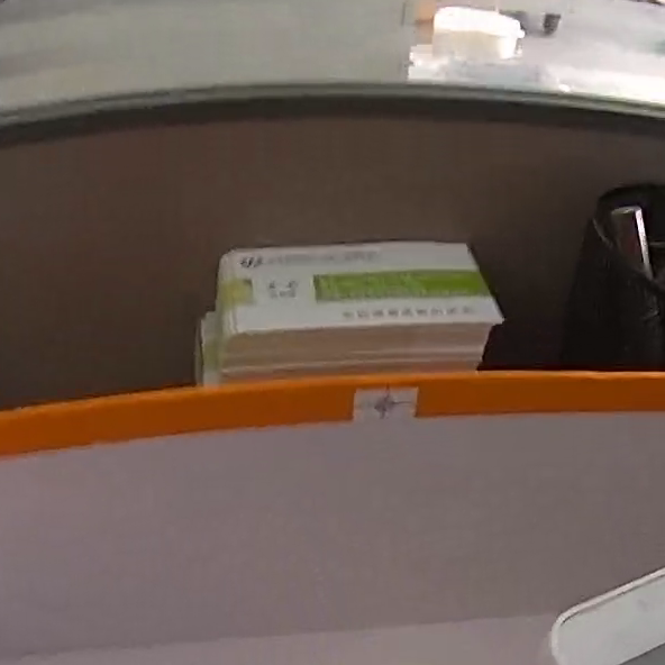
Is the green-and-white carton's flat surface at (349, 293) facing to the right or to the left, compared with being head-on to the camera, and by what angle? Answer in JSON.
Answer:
{"direction": "right", "degrees": 4}
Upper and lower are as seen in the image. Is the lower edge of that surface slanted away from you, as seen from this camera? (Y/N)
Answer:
N
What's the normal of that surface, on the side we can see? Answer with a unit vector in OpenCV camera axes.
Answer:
(0.03, -0.78, -0.62)
